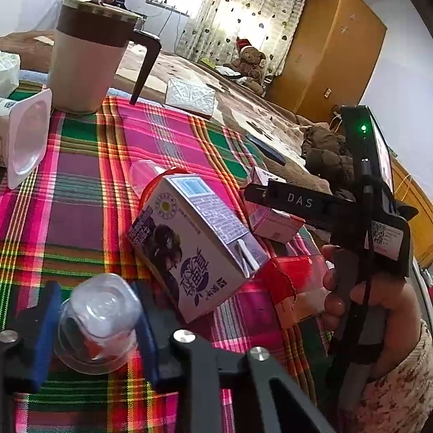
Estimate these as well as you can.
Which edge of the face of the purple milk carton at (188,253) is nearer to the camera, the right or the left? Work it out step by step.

Normal (right, down, forward): (-0.47, 0.13, -0.87)
Result: Right

